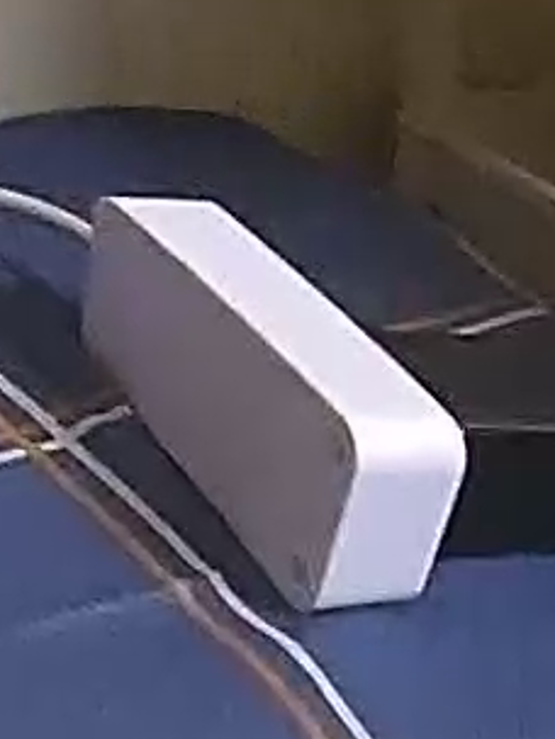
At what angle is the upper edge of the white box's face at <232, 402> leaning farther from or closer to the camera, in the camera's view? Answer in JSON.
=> {"direction": "closer", "degrees": 5}
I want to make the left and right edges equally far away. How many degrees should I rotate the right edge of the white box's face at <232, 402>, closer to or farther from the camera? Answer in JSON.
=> {"turn": "farther", "degrees": 58}
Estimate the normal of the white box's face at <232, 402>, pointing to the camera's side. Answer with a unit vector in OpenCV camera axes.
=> x=-0.83, y=0.03, z=-0.55
